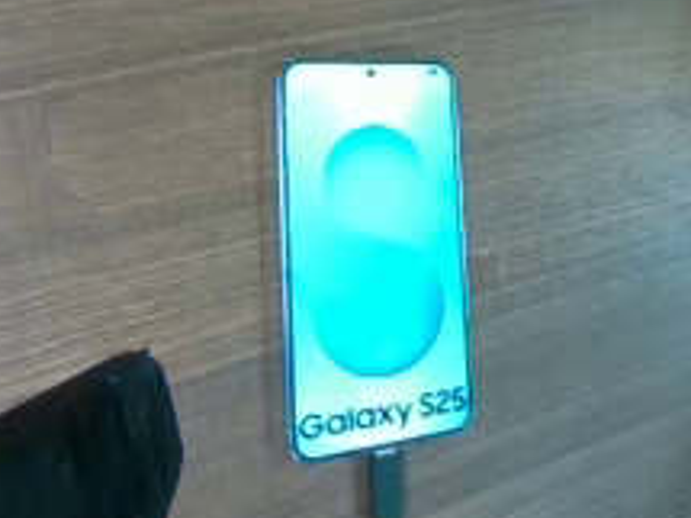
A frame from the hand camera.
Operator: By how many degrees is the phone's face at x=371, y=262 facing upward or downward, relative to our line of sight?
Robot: 0 deg
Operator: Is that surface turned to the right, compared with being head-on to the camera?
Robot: yes
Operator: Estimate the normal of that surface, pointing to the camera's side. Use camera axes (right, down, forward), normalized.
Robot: (0.28, -0.01, -0.96)
